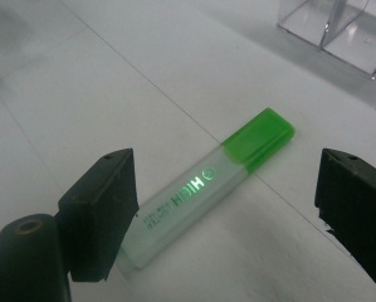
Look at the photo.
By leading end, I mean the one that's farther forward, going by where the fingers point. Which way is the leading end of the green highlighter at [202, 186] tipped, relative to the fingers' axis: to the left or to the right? To the right
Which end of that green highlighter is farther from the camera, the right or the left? The right end
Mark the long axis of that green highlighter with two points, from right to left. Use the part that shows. [283, 116] and [115, 261]
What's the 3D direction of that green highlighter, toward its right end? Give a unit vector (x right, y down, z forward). (0.76, -0.61, 0.22)
